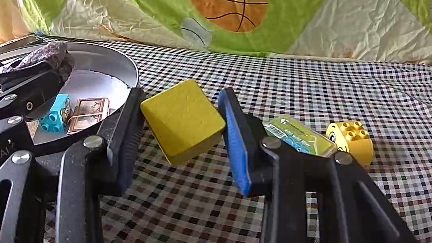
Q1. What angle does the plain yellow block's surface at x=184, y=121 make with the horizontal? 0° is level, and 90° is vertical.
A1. 34°

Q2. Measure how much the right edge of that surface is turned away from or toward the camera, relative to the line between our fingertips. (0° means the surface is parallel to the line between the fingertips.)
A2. toward by 3°

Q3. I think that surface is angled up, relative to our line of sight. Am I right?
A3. yep

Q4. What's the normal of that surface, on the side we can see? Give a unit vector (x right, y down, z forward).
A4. (0.07, -0.33, -0.94)

